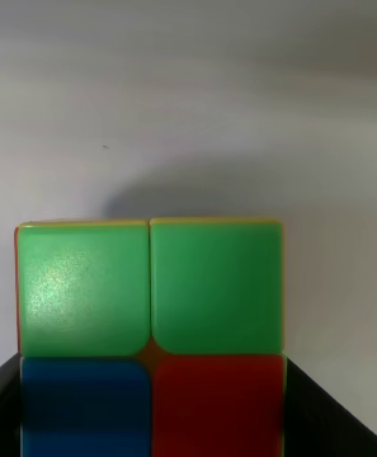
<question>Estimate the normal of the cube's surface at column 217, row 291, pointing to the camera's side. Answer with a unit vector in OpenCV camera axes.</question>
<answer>(0.09, -0.07, -0.99)</answer>
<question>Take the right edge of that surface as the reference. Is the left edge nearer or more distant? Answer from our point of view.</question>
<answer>nearer</answer>
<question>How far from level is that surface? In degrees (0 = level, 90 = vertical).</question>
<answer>11°</answer>
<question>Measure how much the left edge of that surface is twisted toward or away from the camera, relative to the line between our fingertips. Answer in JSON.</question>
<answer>{"direction": "toward", "degrees": 1}</answer>
